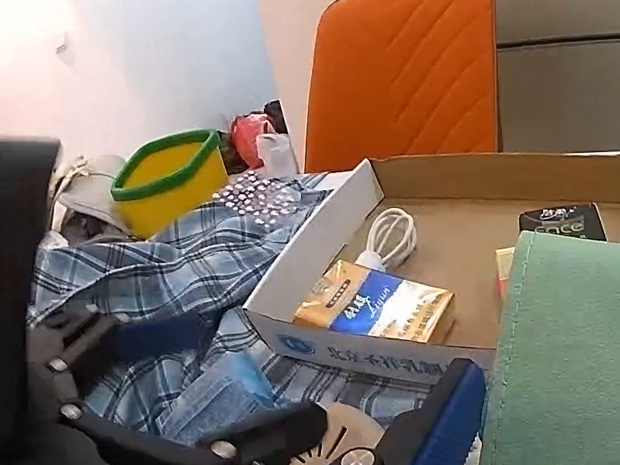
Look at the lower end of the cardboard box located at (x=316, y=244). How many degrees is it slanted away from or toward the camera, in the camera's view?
38 degrees toward the camera.

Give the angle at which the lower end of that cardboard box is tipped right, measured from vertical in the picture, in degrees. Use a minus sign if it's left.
-38

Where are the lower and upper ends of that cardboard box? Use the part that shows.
(x=259, y=321) and (x=378, y=171)

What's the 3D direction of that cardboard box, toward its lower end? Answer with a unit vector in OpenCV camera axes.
(-0.54, 0.59, -0.60)

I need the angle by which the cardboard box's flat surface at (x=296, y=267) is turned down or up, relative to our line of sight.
5 degrees up.

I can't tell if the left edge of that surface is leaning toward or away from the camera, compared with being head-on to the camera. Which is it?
Toward the camera.

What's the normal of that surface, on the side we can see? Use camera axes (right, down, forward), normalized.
(0.70, -0.09, -0.70)

